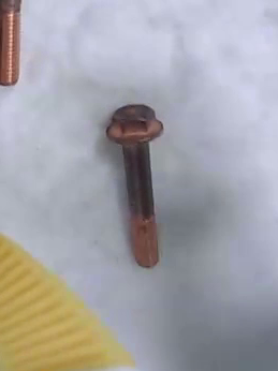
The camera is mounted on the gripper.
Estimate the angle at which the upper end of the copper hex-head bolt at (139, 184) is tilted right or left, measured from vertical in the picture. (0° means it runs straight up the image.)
Left by 6°
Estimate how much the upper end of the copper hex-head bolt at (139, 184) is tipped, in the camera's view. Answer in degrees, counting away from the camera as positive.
-34
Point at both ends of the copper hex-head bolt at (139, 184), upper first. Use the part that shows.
(131, 104) and (148, 267)
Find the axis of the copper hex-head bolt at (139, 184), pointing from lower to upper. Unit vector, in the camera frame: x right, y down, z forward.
(-0.08, -0.83, -0.55)
